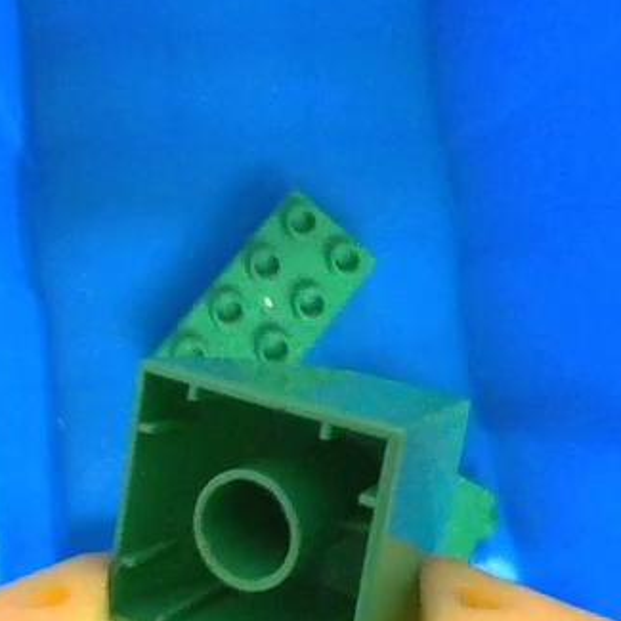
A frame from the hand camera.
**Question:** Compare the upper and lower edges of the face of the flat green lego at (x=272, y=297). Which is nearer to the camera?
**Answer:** the lower edge

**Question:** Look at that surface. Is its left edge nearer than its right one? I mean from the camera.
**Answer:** yes

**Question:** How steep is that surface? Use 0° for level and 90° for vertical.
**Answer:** 3 deg

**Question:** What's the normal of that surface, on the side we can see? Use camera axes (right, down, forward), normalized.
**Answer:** (0.27, -0.12, -0.96)

